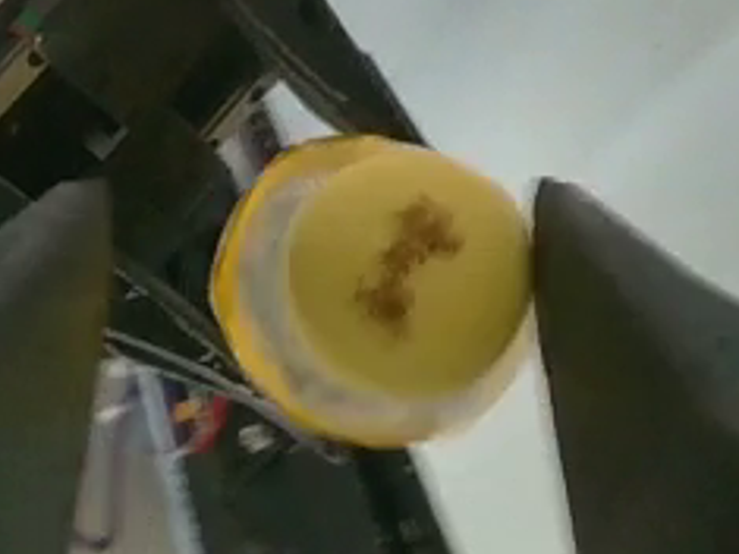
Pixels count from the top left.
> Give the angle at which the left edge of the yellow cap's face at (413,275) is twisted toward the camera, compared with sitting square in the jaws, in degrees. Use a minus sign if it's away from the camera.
14
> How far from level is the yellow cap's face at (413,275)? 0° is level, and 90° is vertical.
60 deg
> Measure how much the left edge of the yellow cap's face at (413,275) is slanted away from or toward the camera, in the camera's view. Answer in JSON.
{"direction": "toward", "degrees": 18}
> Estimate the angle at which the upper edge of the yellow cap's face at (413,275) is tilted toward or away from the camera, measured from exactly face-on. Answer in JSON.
{"direction": "away", "degrees": 4}
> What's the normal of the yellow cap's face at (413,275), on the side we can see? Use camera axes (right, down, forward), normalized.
(0.27, -0.06, -0.96)
